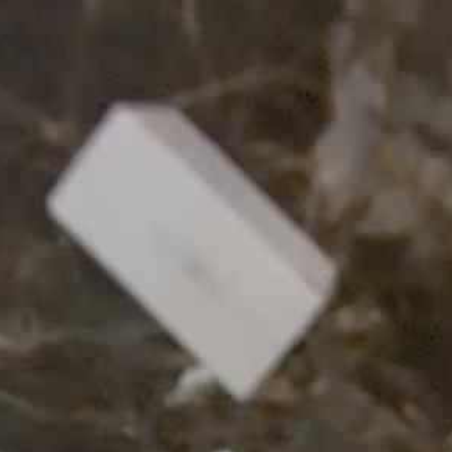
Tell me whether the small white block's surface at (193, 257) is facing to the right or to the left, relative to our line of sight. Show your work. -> Normal (right, down, forward): x=-0.12, y=0.05, z=-0.99
Result: Left
